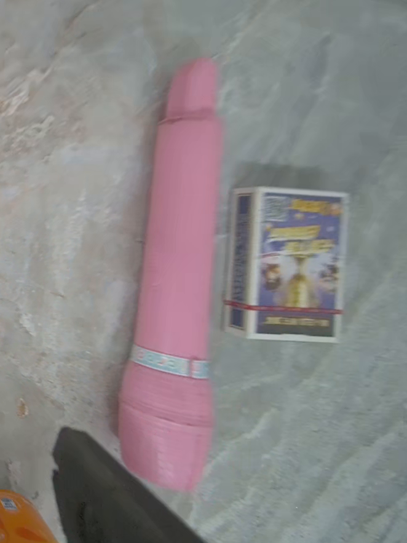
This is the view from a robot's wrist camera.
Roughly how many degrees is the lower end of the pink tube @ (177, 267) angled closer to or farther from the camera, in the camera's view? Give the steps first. Ends: lower (159, 484); upper (194, 59)
Axis, upper to lower (right, down, forward): (-0.10, 0.99, -0.05)
Result: 3° closer
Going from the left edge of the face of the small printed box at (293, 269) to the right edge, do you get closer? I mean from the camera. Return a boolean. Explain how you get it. Normal (right, down, forward): (0.67, 0.10, -0.73)
Result: false
